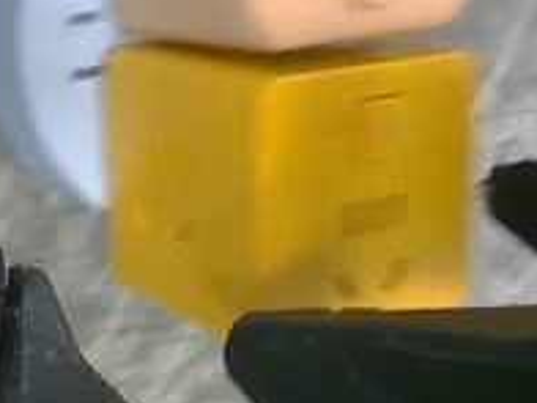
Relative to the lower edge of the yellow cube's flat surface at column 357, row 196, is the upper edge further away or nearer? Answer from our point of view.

nearer

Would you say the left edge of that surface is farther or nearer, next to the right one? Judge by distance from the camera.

nearer

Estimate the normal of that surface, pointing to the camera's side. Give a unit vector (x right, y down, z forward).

x=0.62, y=0.21, z=-0.75

